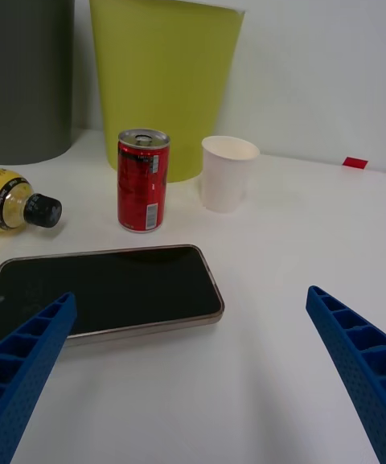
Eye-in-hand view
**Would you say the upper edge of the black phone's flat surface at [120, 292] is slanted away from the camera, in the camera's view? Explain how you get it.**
Normal (right, down, forward): x=0.14, y=-0.78, z=-0.61
Result: Yes.

